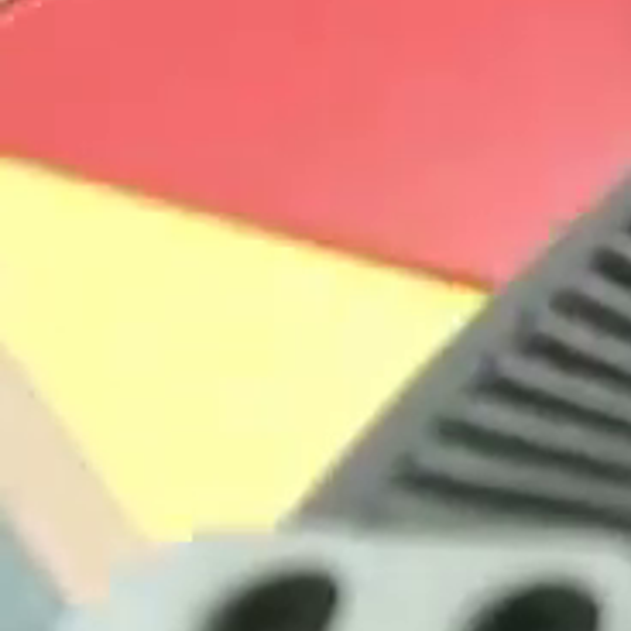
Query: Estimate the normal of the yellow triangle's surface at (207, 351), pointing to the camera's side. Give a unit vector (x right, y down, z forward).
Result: [-0.34, 0.46, -0.82]
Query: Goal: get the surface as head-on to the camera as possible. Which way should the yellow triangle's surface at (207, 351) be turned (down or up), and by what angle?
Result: turn it 31 degrees up
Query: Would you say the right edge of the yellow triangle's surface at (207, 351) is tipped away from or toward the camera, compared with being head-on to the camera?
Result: toward
